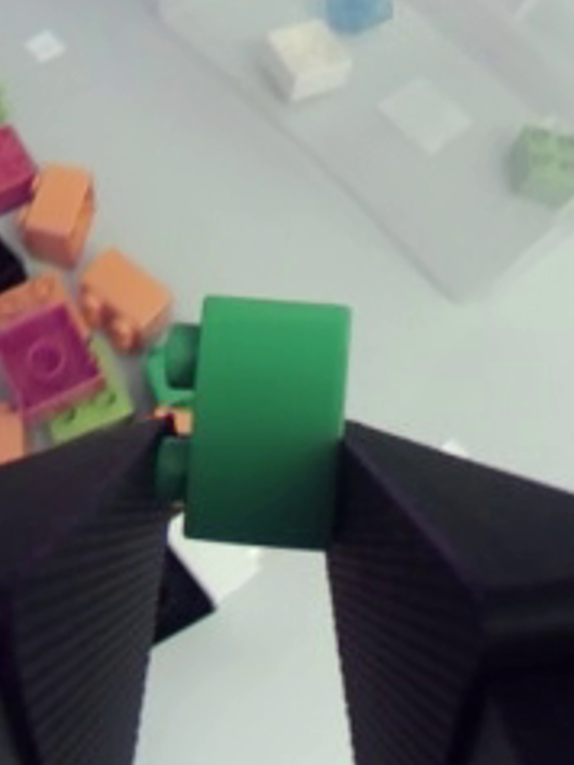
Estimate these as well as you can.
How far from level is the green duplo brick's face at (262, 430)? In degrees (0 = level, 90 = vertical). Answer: 23 degrees
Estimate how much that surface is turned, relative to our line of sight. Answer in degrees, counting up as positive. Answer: -6
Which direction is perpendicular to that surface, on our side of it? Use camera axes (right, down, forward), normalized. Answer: x=0.01, y=0.04, z=-1.00
